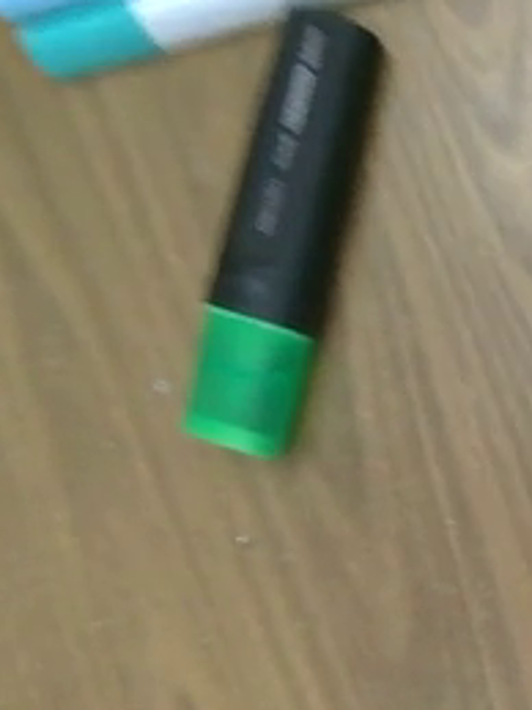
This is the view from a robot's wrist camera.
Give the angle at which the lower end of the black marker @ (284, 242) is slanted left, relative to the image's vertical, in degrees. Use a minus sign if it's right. 14
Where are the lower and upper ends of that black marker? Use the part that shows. (234, 449) and (339, 16)
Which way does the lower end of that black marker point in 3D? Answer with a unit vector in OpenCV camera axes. (-0.27, 0.96, -0.02)
